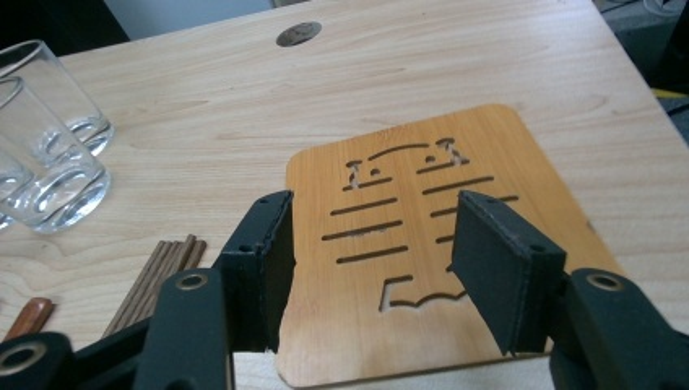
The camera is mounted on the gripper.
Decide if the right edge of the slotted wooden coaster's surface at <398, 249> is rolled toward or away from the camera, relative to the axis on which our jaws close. Toward.
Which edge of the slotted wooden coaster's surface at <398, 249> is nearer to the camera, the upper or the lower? Lower.
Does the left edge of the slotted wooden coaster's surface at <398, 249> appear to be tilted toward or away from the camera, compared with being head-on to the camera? Away.
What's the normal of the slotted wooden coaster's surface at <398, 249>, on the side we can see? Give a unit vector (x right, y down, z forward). x=-0.25, y=-0.62, z=-0.74
